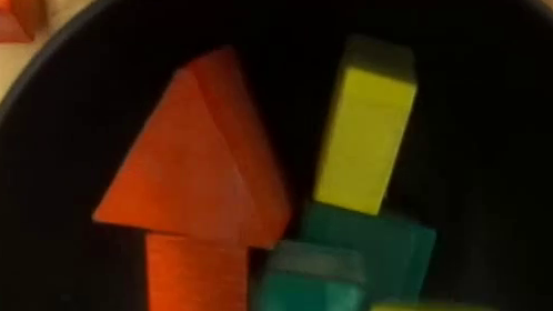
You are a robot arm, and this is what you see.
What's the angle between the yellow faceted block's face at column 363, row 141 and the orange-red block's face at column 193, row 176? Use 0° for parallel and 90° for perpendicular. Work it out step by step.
Normal (right, down, forward): (-0.03, 0.26, -0.96)
Other normal: (0.04, 0.33, -0.94)
Result: 6°
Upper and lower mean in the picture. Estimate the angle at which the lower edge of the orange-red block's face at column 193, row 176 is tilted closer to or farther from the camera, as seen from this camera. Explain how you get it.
Normal (right, down, forward): (0.04, 0.33, -0.94)
Result: 21° farther
